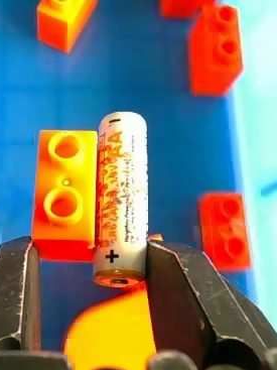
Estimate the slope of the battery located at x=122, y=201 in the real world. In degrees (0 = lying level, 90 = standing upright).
2 degrees.
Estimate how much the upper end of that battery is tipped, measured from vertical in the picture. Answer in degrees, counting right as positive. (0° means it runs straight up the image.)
3
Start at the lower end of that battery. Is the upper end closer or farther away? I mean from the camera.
Farther away.
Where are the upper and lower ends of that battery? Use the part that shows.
x=126, y=112 and x=117, y=287
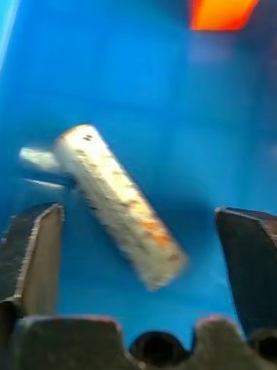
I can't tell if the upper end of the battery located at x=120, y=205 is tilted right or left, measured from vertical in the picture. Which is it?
Left.
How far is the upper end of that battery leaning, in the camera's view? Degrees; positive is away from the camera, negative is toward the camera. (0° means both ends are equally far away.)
4
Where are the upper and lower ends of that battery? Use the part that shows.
x=69, y=130 and x=171, y=281
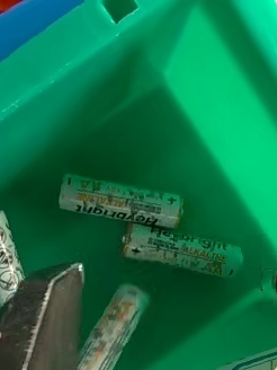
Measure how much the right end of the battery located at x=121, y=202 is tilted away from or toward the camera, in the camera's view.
Away by 1 degree.
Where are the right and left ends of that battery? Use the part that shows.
x=182, y=212 and x=60, y=193
